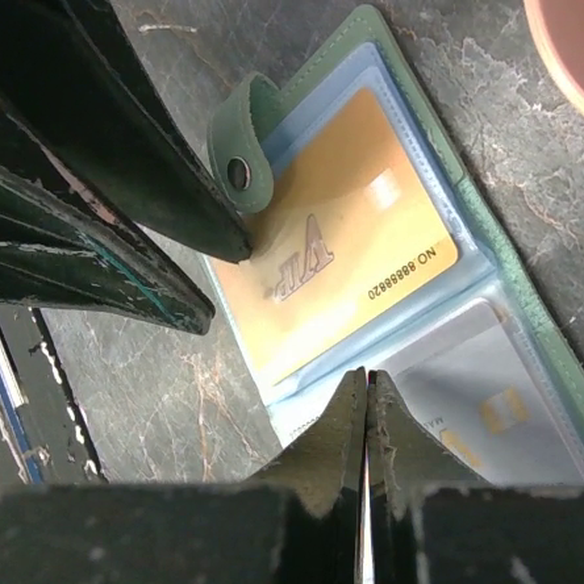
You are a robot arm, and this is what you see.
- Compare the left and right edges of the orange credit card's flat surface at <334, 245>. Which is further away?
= Left.
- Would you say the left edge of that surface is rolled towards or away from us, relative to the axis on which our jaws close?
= Away.
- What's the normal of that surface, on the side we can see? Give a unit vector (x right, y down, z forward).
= [-0.69, 0.07, -0.72]
